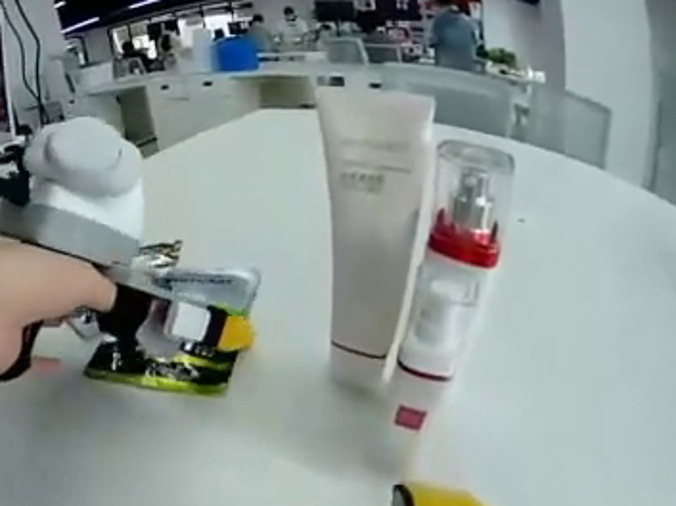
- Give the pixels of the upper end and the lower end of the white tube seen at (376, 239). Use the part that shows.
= (380, 90) and (353, 386)
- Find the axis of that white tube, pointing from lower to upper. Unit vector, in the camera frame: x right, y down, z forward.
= (0.06, -0.89, -0.45)
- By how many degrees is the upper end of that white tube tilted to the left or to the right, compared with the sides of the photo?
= to the right by 5 degrees
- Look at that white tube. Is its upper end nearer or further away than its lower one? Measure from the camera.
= nearer
